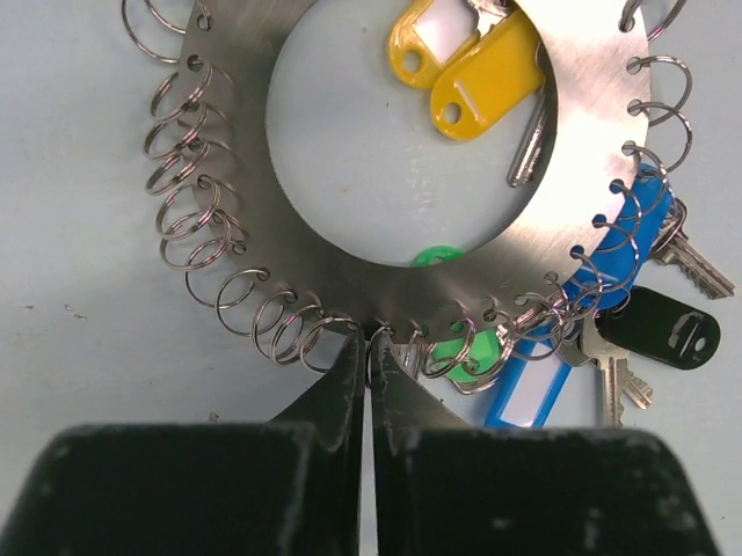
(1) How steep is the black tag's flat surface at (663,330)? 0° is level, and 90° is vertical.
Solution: 3 deg
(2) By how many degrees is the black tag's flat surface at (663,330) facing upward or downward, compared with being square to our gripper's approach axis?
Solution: 38 deg up
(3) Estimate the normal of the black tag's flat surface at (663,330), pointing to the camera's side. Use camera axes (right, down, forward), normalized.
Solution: [0.00, 0.21, -0.98]
